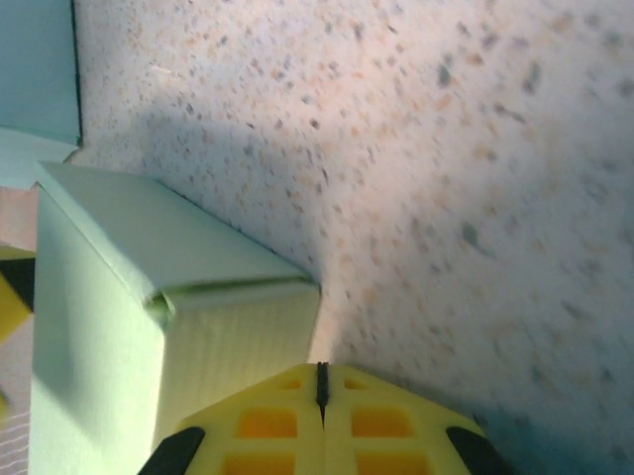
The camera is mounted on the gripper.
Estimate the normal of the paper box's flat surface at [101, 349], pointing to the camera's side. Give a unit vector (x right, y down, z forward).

x=-0.67, y=0.04, z=-0.74

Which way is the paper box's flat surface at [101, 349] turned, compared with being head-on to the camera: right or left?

Left

